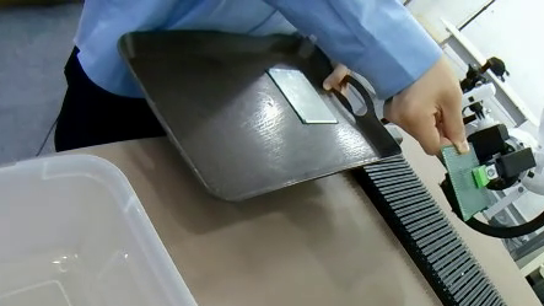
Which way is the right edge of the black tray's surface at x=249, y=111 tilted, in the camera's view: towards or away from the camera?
Away from the camera

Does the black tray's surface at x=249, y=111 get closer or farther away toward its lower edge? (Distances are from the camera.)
Closer

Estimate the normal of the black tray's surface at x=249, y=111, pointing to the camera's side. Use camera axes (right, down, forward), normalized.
(0.53, -0.63, -0.57)

